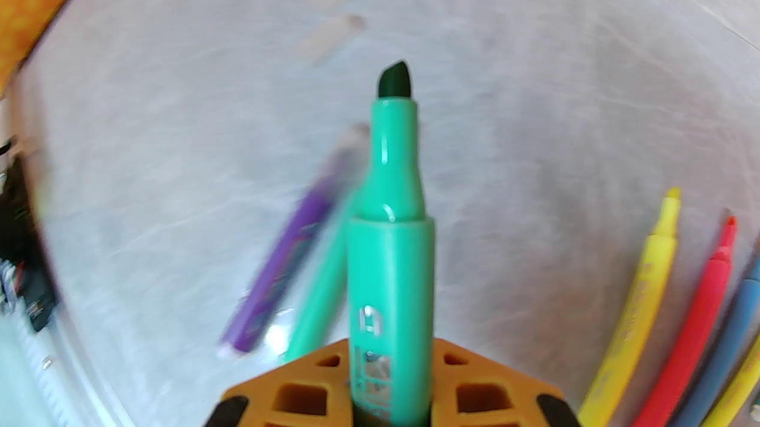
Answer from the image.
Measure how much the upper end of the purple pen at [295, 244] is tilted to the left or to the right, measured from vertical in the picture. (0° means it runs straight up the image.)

to the right by 32 degrees

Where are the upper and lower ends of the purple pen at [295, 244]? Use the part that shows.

[369, 126] and [226, 358]

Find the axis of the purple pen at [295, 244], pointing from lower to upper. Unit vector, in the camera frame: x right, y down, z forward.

x=0.50, y=-0.85, z=0.14

